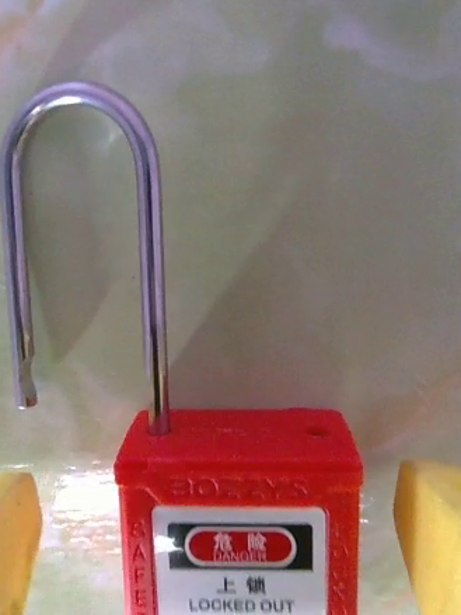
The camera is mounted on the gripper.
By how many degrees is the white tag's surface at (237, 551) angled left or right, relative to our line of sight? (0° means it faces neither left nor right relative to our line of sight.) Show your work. Normal (right, down, forward): [-0.03, 0.22, -0.98]
Result: left by 1°
